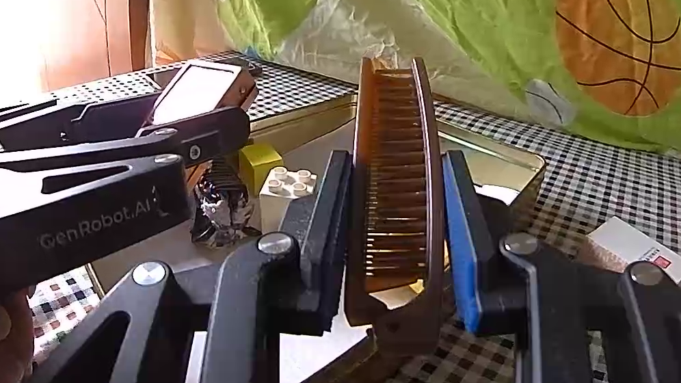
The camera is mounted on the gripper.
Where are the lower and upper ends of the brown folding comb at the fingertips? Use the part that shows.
(392, 354) and (396, 57)
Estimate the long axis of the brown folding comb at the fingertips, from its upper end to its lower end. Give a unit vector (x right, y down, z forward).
[-0.09, 0.89, -0.45]
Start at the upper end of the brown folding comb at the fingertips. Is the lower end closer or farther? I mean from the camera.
Closer.
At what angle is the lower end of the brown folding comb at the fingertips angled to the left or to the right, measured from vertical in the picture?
1° left.
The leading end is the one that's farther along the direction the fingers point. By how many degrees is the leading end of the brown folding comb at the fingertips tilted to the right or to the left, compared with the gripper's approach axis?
1° right.
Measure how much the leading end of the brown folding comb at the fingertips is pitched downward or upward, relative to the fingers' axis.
29° up.
